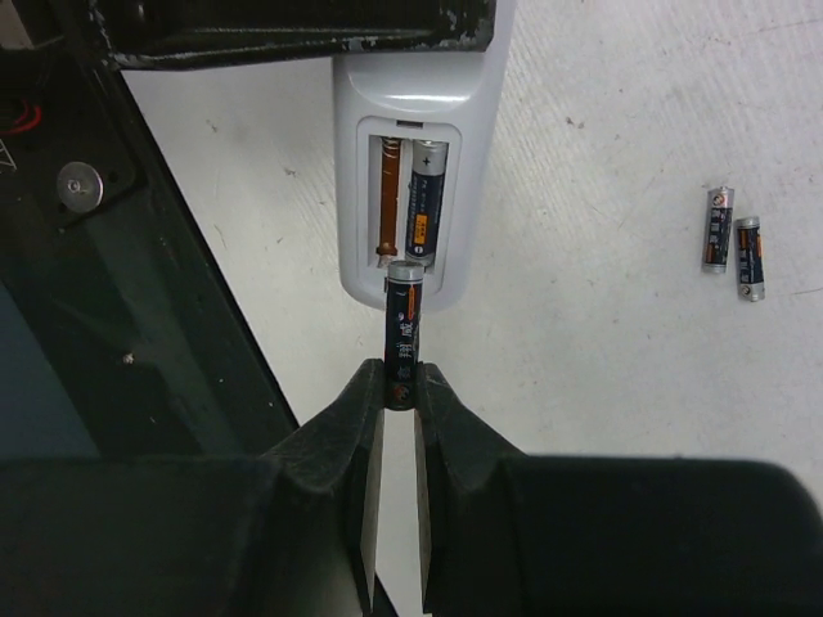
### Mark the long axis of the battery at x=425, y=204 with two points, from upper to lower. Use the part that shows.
x=431, y=141 and x=419, y=265

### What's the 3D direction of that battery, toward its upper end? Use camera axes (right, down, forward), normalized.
[0.07, -0.77, -0.64]

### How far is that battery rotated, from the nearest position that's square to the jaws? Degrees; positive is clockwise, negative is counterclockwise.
3

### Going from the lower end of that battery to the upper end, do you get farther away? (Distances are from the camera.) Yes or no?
No

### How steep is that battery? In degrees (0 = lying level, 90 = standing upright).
29 degrees

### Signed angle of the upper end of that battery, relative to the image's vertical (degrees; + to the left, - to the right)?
-5

